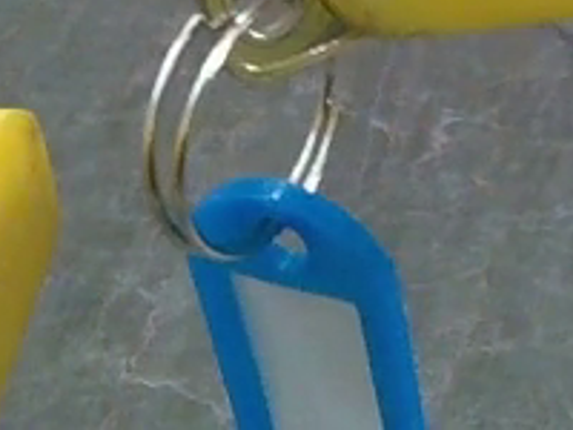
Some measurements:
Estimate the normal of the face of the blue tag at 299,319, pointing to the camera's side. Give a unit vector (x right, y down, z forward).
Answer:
[-0.19, 0.66, -0.73]
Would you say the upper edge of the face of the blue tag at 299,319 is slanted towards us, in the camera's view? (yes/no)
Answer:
Yes
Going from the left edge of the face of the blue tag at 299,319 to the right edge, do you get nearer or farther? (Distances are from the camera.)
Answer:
Nearer
